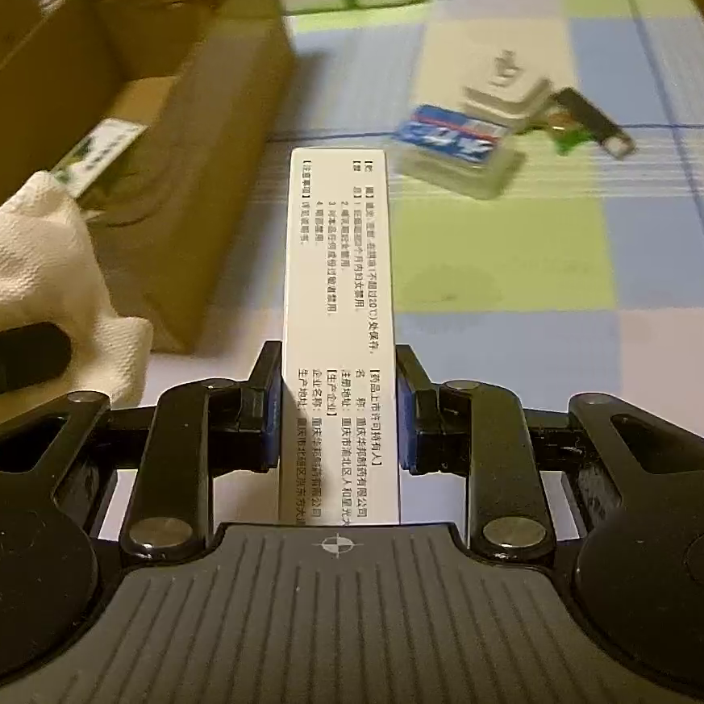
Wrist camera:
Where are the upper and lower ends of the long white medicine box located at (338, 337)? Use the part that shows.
(339, 147) and (337, 525)

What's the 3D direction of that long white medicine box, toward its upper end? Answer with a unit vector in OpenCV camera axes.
(0.00, -0.96, 0.29)

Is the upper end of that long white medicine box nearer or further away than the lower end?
further away

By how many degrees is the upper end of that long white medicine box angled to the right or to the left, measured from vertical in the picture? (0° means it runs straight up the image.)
0°

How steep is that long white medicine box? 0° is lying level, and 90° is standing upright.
13°

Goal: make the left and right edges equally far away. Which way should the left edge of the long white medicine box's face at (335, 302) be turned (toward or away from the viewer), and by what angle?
0°

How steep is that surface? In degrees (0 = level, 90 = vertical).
18°

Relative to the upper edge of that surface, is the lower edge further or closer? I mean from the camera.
closer

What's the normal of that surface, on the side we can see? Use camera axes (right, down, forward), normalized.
(0.03, -0.30, -0.95)

